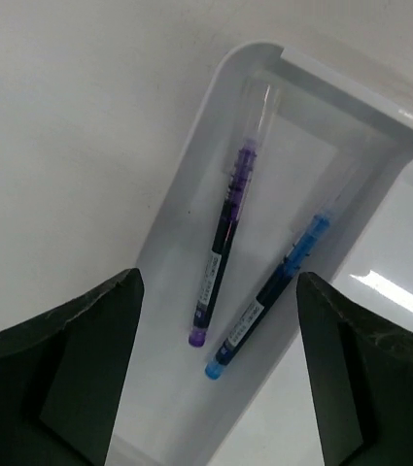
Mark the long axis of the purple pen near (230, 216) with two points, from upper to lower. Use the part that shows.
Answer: (267, 81) and (194, 346)
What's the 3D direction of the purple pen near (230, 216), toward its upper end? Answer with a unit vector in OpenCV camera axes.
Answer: [0.24, -0.93, -0.28]
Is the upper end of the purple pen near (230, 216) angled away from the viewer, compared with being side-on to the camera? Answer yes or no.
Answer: no
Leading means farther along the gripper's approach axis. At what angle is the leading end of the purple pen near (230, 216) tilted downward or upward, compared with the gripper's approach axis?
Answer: 55° upward
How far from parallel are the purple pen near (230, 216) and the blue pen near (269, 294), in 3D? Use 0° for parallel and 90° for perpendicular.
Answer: 17°
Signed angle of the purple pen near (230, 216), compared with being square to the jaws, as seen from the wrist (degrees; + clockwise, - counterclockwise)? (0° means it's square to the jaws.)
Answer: 18
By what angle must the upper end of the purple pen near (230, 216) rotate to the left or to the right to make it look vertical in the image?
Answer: turn it 15° to the left
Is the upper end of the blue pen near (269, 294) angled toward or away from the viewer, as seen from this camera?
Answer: toward the viewer
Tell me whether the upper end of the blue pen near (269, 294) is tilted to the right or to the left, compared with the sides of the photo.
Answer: to the right
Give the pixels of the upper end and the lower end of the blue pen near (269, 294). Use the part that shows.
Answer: (328, 213) and (208, 377)
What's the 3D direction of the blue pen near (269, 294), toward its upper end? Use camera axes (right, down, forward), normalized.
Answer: [0.48, -0.79, -0.38]
